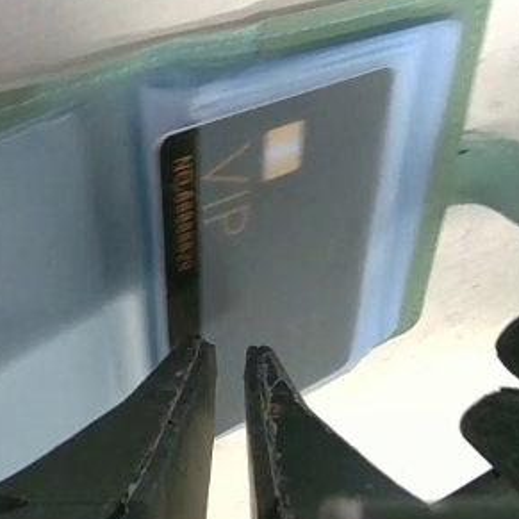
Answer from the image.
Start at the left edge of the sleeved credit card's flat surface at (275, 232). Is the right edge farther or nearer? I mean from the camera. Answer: Farther.
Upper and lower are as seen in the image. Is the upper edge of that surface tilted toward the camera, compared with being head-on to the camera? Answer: Yep.
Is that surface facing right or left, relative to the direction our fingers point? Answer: Right.
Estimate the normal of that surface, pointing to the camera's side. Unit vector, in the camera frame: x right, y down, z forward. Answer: (0.58, 0.52, -0.62)
